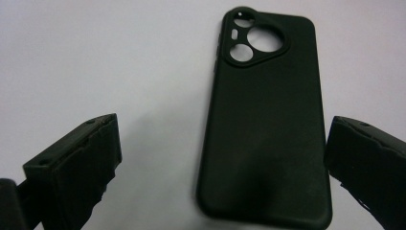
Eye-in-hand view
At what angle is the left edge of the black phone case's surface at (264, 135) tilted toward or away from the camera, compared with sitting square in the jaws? 0°.
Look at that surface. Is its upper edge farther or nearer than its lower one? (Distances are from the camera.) Farther.
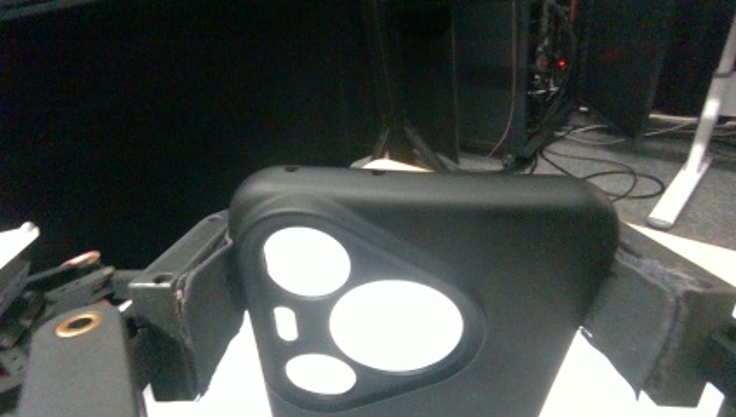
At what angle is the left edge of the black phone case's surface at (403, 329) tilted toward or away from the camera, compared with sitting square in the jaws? 3° away from the camera.
